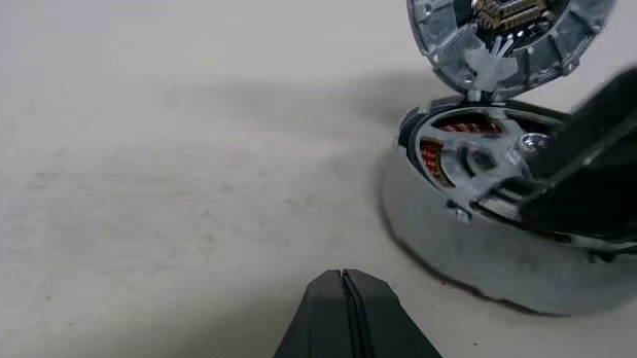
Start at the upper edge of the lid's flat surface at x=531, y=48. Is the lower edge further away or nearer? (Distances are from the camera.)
Further away
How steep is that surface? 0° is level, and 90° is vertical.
82 degrees
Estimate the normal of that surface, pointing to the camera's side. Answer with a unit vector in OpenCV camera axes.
(-0.29, 0.40, -0.87)
